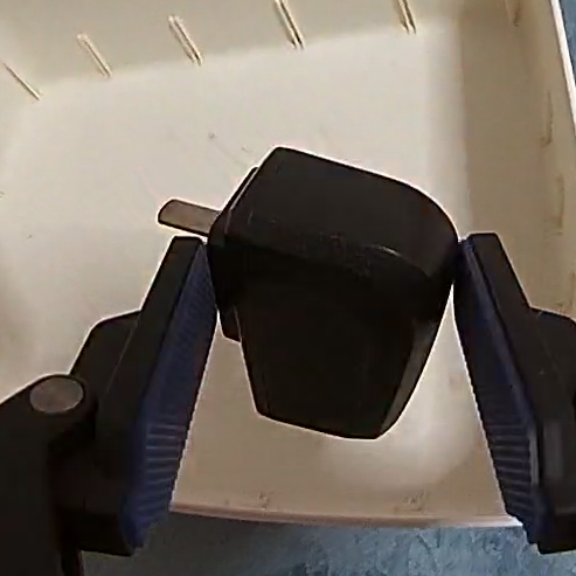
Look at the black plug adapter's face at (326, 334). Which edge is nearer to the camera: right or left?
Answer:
right
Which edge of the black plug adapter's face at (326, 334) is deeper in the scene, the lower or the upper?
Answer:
lower
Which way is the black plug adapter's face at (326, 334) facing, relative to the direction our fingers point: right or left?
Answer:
left
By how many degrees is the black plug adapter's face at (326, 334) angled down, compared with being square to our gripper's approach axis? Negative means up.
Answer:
18
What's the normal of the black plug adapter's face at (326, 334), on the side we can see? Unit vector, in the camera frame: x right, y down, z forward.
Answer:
x=-0.22, y=0.76, z=-0.62
